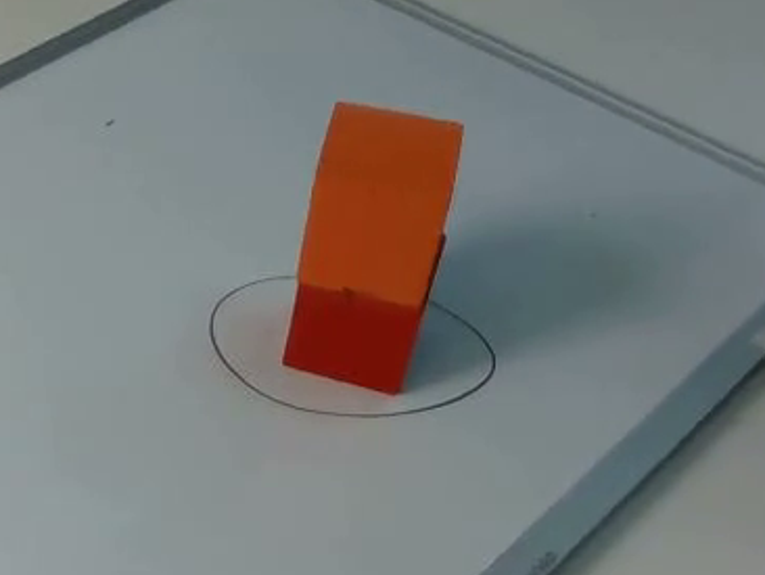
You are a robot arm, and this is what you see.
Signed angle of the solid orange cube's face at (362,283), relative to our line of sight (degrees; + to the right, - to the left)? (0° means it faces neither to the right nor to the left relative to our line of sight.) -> -15
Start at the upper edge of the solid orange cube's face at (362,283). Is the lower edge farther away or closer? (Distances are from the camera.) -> Farther away.
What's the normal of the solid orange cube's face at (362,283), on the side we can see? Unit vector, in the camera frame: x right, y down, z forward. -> x=-0.19, y=0.60, z=-0.78
